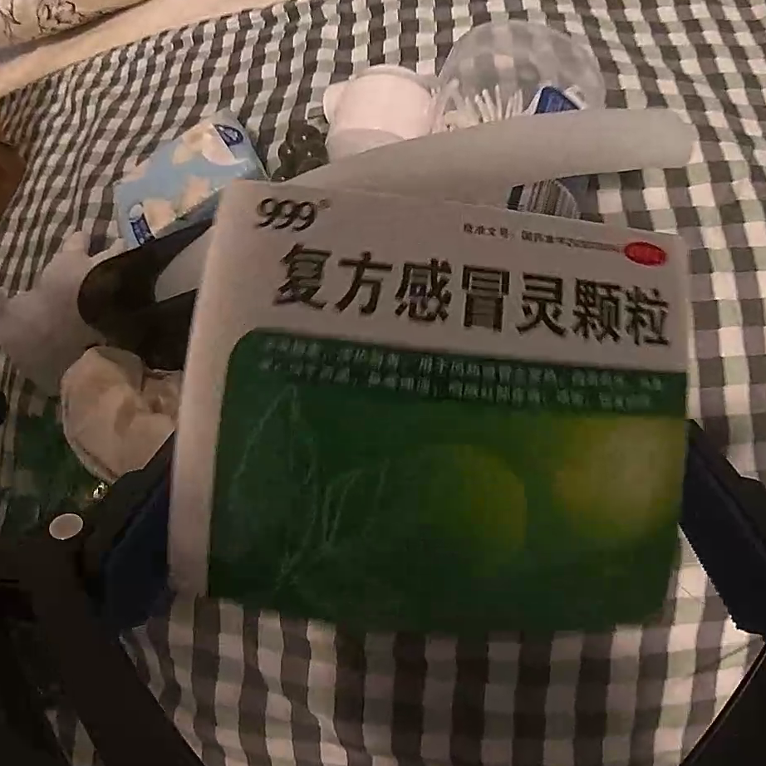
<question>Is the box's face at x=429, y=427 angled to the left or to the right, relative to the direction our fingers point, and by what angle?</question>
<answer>6° to the right</answer>
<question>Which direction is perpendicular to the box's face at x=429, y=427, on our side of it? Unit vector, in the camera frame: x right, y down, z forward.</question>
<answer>[-0.02, -0.07, -1.00]</answer>
